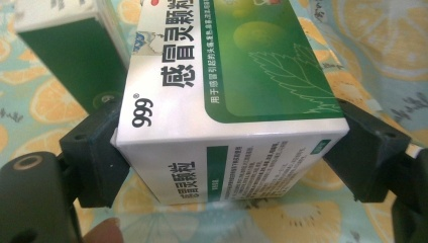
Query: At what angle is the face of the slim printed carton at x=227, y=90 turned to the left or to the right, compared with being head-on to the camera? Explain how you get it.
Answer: Normal (right, down, forward): x=0.00, y=-0.50, z=-0.87
Result: Right by 4 degrees
